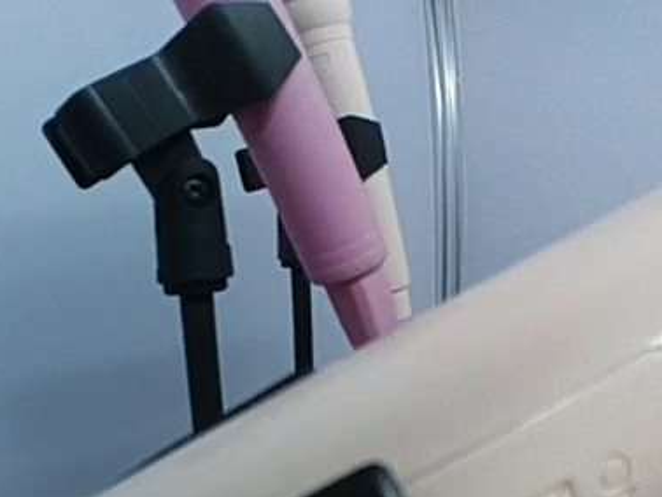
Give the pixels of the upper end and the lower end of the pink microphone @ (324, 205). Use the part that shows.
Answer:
(265, 74) and (376, 340)
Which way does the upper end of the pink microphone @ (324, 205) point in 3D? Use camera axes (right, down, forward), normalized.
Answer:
x=-0.36, y=-0.90, z=-0.25
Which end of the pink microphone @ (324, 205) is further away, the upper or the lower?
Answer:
Lower
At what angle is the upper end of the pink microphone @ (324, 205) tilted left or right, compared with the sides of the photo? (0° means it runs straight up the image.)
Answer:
Left by 23°
